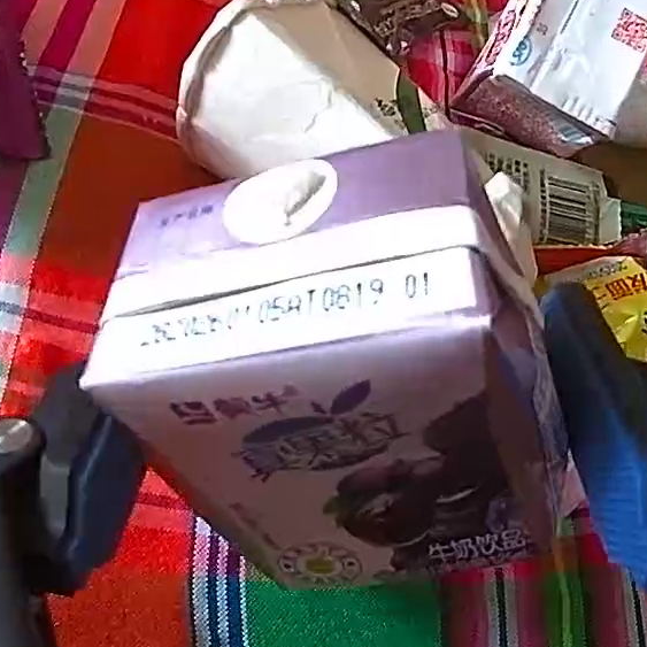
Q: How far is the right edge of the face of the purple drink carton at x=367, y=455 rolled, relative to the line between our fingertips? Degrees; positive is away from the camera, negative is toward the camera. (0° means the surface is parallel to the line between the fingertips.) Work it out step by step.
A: Normal (right, down, forward): x=-0.05, y=0.74, z=-0.67
Line between the fingertips: x=1.00, y=0.01, z=-0.03
Result: -1
